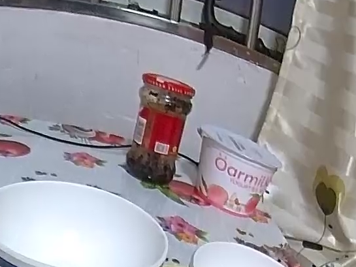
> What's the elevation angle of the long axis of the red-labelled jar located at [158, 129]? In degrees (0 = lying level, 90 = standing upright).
90 degrees
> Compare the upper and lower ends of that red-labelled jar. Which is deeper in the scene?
the lower end
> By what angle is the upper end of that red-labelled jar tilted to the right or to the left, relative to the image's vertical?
12 degrees to the right
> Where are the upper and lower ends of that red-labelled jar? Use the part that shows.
[168, 77] and [145, 181]
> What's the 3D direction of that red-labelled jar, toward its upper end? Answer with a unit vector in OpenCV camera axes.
x=0.28, y=-0.93, z=-0.22
